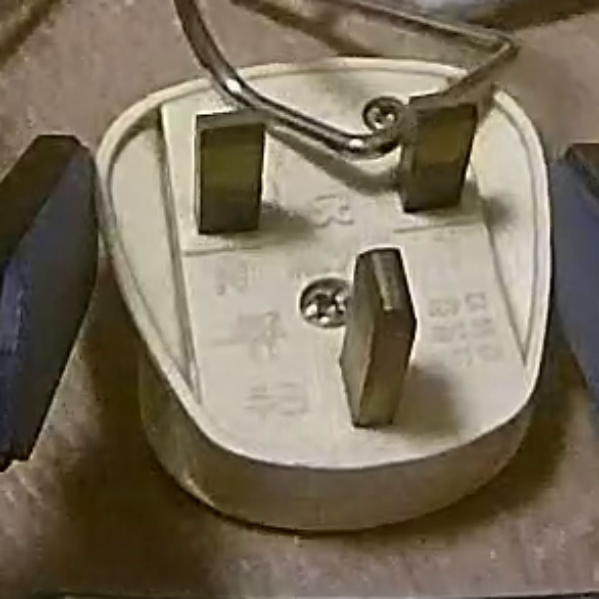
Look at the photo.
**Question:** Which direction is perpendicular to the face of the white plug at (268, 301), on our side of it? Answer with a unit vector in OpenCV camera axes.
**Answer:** x=-0.02, y=-0.41, z=-0.91

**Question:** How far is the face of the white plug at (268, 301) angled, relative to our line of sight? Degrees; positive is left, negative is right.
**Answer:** 2

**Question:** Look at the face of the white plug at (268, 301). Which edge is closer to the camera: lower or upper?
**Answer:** Lower.

